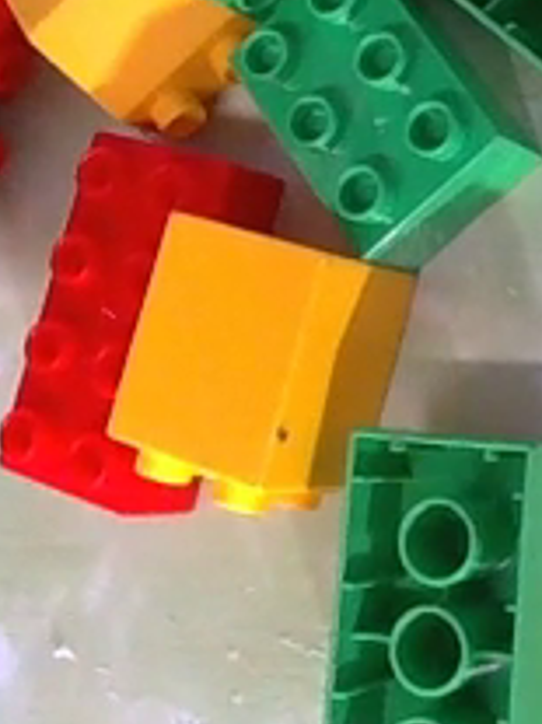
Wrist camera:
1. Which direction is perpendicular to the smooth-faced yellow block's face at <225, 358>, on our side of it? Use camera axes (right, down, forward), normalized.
x=-0.53, y=-0.07, z=-0.85
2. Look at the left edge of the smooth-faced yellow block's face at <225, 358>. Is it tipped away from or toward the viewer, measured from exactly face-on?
away from the viewer
